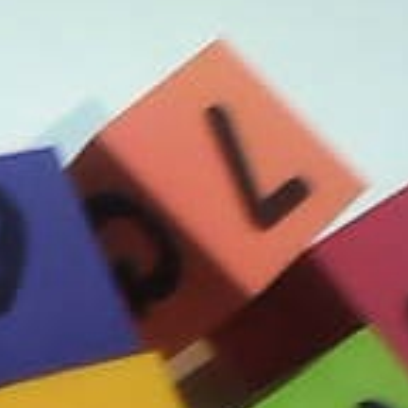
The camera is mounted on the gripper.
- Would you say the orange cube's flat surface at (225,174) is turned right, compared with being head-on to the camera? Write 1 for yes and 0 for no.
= 1
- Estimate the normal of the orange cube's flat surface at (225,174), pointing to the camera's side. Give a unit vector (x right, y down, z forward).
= (0.47, -0.46, -0.75)
